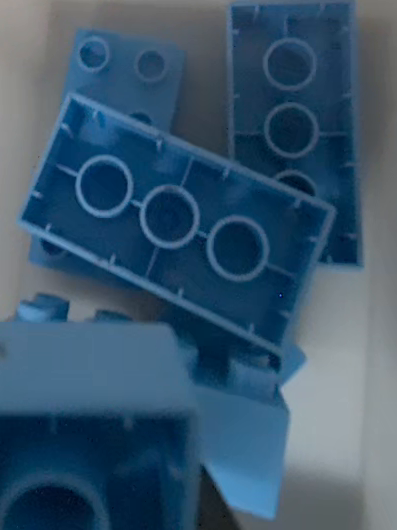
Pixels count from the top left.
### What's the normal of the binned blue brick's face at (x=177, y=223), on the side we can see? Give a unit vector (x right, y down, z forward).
[-0.01, -0.01, -1.00]

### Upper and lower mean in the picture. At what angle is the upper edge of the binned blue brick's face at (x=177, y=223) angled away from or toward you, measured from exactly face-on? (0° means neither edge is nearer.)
away by 4°

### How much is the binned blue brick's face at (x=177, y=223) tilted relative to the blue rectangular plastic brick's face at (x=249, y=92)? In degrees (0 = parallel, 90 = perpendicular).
12°

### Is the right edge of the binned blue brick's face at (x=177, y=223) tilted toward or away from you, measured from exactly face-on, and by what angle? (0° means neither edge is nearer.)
toward by 2°

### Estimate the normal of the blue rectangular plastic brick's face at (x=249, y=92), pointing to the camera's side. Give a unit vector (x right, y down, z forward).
[-0.13, 0.16, -0.98]

